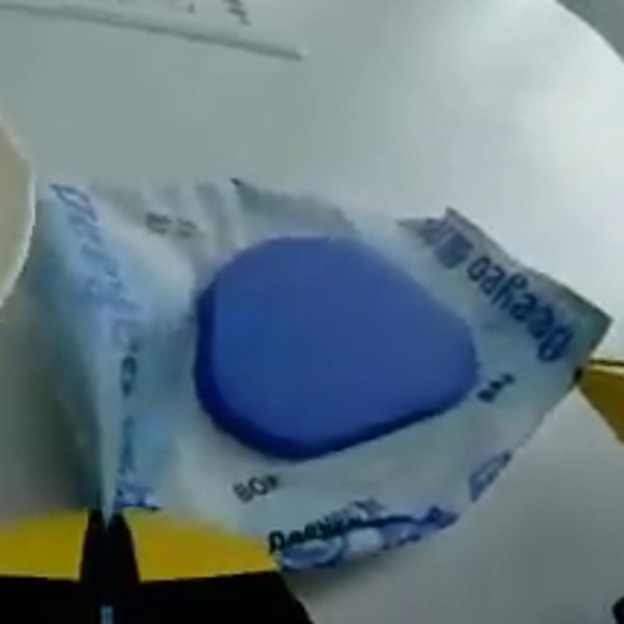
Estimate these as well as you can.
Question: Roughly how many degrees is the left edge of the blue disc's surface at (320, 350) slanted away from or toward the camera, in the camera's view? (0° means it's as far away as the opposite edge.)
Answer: 37 deg toward.

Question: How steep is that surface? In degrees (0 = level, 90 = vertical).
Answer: 6 deg.

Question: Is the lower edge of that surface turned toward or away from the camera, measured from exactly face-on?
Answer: Toward.

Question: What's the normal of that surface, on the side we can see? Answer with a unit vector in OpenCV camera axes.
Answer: x=0.55, y=-0.37, z=-0.75

